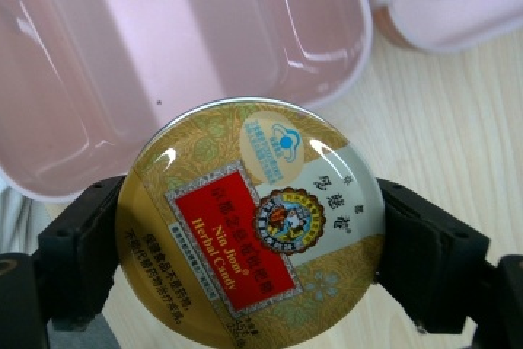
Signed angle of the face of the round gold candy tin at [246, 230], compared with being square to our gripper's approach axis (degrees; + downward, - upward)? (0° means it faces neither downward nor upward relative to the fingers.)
-6
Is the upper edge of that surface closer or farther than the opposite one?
closer
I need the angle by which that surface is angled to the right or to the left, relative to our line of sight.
to the right by 4°
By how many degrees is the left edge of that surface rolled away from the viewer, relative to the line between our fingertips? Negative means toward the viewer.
3
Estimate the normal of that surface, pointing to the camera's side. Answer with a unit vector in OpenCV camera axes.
x=0.11, y=0.21, z=-0.97
